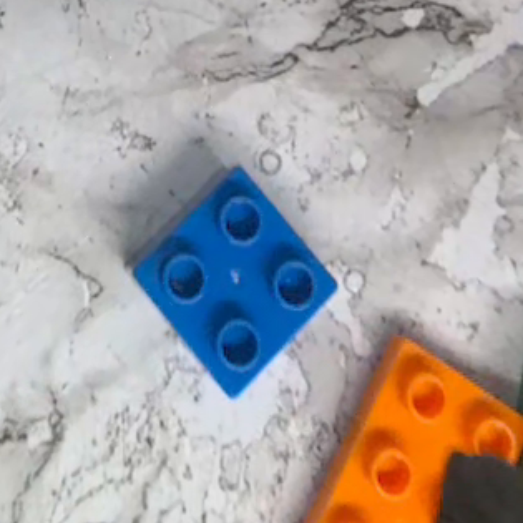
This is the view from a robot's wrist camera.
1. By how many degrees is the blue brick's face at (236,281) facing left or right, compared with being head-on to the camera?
11 degrees right.
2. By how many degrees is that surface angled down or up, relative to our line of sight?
4 degrees down.
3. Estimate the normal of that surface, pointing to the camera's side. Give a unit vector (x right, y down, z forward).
[0.22, 0.05, -0.97]
